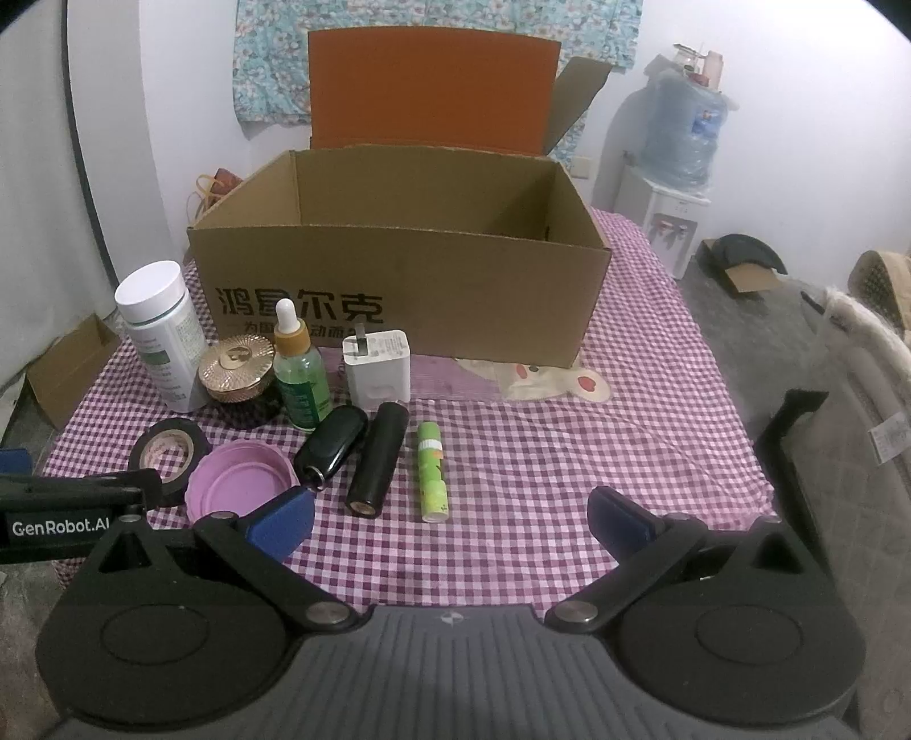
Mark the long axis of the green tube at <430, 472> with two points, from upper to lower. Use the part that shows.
<426, 421> and <434, 523>

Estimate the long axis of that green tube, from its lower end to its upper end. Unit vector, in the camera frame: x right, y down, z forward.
(-0.10, -0.70, 0.70)

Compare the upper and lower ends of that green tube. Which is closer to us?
The lower end.

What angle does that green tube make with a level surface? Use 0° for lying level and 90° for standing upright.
0°.

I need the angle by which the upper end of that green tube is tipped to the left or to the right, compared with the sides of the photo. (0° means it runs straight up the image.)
5° to the left.

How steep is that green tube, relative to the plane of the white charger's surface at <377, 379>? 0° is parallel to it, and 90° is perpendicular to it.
82°.

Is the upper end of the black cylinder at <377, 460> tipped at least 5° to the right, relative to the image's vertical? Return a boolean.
True

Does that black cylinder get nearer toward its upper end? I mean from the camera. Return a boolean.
False

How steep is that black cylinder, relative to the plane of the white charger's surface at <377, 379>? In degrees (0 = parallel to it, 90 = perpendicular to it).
67°.

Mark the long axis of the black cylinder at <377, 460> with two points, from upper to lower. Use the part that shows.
<396, 402> and <359, 517>

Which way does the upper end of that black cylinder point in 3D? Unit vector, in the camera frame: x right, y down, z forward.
(0.16, -0.69, 0.71)

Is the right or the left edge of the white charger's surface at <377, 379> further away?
The right edge.

